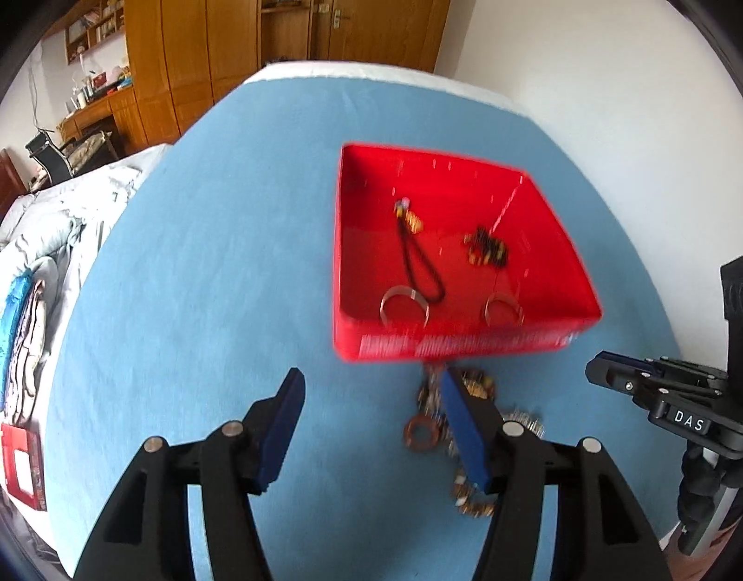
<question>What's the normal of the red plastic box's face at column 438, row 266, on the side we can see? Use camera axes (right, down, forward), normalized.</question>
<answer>x=0.13, y=-0.53, z=-0.84</answer>
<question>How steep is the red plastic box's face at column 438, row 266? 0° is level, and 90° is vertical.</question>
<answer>2°.</answer>
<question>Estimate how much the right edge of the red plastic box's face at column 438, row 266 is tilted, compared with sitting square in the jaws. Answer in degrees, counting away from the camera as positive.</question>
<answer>7</answer>
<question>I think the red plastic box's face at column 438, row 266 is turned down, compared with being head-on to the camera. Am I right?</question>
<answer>No.</answer>
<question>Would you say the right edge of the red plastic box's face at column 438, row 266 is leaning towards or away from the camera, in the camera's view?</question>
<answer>Away.</answer>
